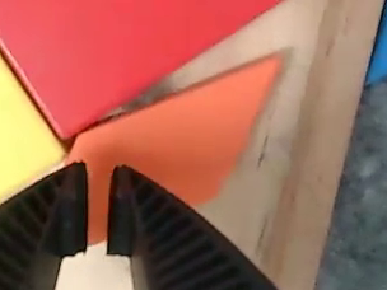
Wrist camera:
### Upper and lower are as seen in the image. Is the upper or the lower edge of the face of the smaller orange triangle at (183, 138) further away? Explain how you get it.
Normal (right, down, forward): (0.16, 0.22, -0.96)
Result: Lower.

